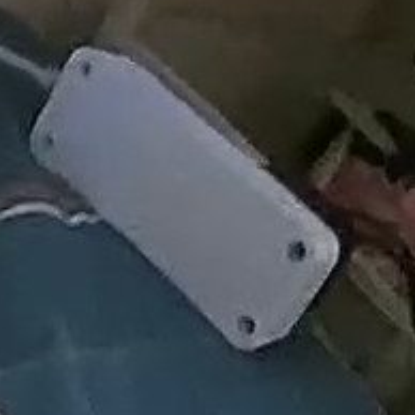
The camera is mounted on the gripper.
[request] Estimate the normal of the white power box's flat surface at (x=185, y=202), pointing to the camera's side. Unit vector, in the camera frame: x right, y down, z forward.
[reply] (-0.33, -0.04, -0.94)
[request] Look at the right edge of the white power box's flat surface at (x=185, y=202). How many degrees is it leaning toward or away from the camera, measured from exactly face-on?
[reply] 21° toward the camera
